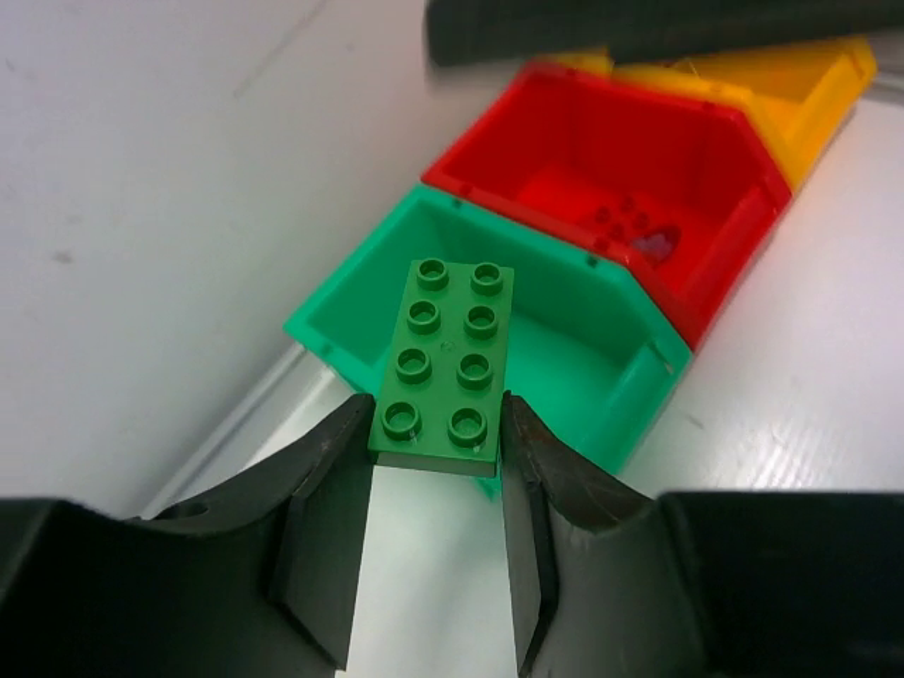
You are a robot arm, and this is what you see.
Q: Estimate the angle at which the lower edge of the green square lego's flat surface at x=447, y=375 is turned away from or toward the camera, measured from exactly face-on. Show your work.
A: Normal (right, down, forward): (0.00, -0.59, -0.81)
Result: toward by 32°
